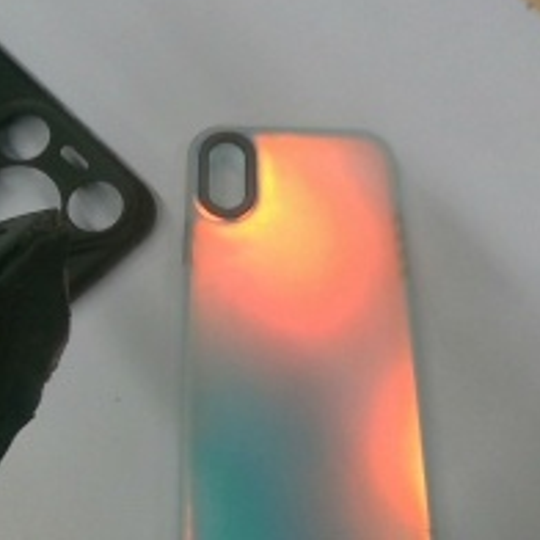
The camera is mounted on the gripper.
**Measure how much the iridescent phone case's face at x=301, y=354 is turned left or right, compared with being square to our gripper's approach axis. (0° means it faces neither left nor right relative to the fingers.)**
7 deg right

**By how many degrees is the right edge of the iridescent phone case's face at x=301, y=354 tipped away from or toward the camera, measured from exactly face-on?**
10 deg away from the camera

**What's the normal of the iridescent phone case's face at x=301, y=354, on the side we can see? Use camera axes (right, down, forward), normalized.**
[0.12, -0.26, -0.96]

